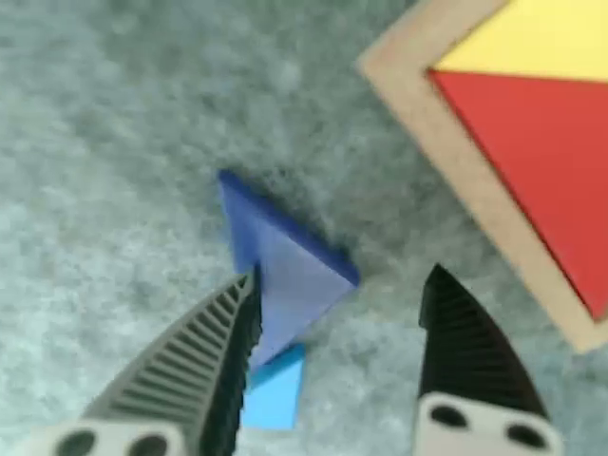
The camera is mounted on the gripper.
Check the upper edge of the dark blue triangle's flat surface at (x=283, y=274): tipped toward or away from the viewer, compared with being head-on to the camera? Toward.
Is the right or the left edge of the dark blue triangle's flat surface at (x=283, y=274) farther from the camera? Left.
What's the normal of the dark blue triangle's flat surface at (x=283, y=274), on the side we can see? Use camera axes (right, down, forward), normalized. x=-0.13, y=0.53, z=-0.84
